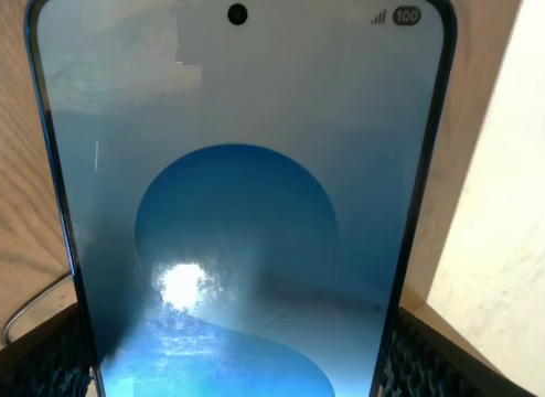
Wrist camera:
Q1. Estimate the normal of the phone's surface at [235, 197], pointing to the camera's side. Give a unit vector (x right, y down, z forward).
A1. x=0.06, y=0.35, z=-0.93

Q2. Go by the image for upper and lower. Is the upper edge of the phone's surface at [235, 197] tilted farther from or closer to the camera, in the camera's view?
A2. Closer.

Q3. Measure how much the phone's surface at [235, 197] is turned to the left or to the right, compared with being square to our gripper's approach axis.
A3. 1° left.

